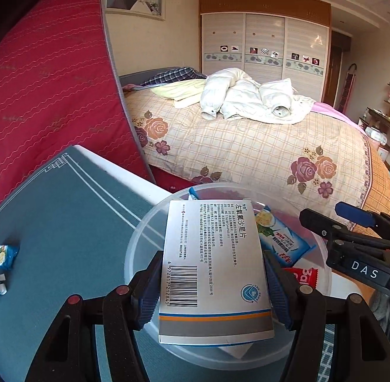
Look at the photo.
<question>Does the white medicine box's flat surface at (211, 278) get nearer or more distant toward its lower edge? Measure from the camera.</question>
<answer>Nearer.</answer>
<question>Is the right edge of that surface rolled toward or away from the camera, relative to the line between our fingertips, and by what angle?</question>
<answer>Away from the camera by 2 degrees.</answer>
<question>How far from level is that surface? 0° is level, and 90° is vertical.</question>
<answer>5 degrees.</answer>
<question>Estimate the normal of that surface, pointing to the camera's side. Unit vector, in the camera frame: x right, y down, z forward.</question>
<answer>x=-0.04, y=-0.67, z=-0.74</answer>
